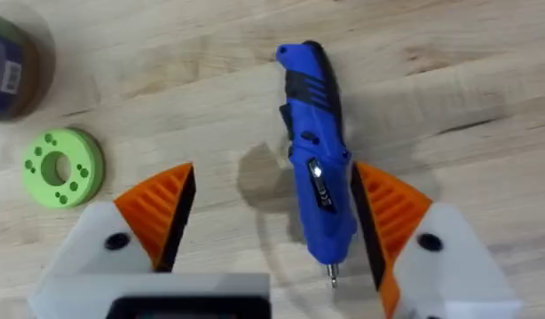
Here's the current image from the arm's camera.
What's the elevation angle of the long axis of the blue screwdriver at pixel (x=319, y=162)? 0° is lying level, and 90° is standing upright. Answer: 3 degrees
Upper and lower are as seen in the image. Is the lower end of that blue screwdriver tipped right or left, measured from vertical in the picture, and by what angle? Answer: right by 7 degrees
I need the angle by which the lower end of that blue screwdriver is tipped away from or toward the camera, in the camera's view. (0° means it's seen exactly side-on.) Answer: toward by 2 degrees
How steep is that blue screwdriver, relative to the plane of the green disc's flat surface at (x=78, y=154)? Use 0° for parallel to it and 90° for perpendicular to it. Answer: 3 degrees
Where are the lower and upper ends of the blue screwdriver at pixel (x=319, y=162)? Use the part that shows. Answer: (x=335, y=287) and (x=303, y=40)
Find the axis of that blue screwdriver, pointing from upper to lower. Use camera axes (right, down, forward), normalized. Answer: x=0.11, y=0.99, z=-0.06
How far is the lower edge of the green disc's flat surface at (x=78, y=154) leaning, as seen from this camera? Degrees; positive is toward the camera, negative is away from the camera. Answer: 0
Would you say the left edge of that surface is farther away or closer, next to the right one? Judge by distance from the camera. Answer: farther away
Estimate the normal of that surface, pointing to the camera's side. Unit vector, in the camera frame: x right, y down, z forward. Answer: x=-0.14, y=0.01, z=-0.99
